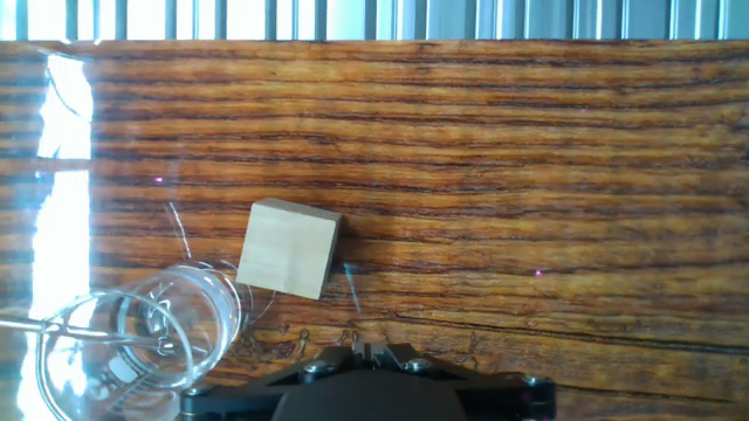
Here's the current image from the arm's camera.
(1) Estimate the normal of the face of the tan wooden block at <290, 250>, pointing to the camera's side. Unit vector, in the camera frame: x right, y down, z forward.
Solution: (-0.04, 0.04, -1.00)
